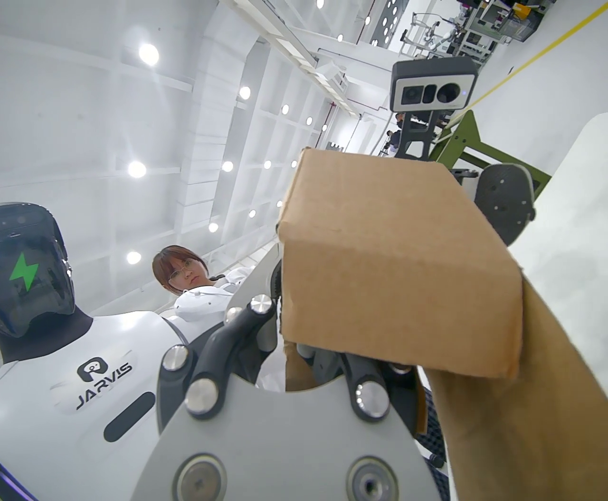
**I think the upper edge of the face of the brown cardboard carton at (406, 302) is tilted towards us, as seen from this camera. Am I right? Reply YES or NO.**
YES

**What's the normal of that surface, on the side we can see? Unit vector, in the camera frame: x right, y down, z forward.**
x=-0.14, y=0.14, z=-0.98

